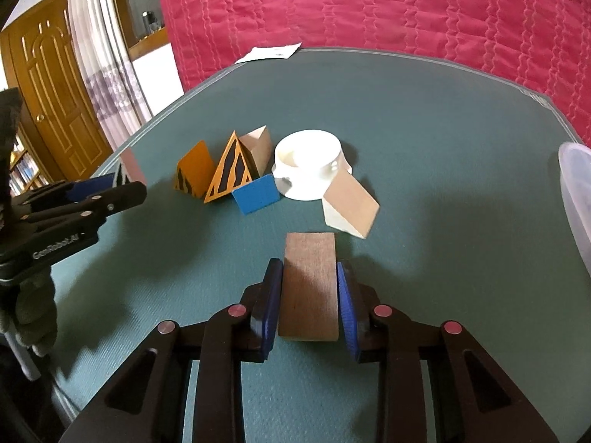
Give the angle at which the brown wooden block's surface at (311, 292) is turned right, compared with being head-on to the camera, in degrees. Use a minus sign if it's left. -3
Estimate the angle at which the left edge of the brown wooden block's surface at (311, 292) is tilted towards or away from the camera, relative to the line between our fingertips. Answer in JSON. {"direction": "away", "degrees": 3}
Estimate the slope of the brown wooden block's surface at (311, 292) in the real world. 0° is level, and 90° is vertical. 4°
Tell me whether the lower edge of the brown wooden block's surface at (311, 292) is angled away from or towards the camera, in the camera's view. Towards
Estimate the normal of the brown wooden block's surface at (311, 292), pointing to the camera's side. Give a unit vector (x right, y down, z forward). x=-0.10, y=-0.57, z=-0.82
